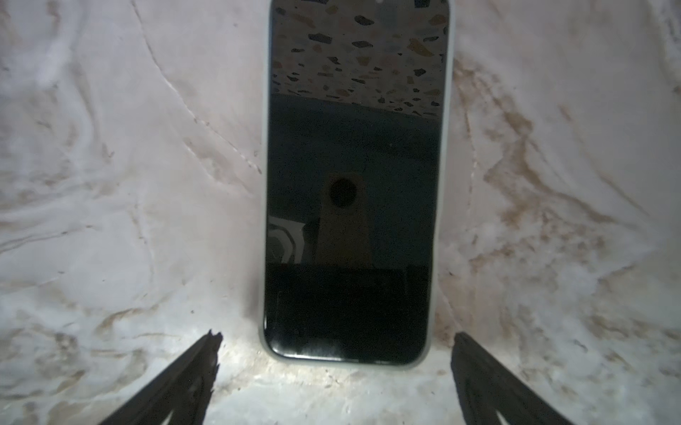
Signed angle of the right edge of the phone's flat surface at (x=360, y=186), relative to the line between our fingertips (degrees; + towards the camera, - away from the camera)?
2
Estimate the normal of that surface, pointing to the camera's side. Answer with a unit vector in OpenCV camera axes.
[0.00, 0.06, -1.00]
